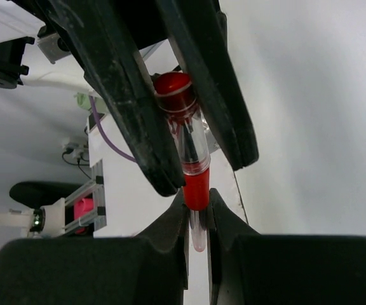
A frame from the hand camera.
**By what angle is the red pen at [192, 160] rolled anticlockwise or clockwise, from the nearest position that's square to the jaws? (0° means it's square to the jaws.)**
3 degrees anticlockwise

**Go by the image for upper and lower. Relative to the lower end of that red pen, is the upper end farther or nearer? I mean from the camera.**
nearer

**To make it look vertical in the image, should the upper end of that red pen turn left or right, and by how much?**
turn it 7 degrees right

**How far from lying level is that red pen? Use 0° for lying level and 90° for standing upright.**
41 degrees

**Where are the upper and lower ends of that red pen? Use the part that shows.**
[181, 70] and [204, 250]

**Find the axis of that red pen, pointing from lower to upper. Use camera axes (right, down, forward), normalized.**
x=-0.11, y=-0.74, z=-0.67

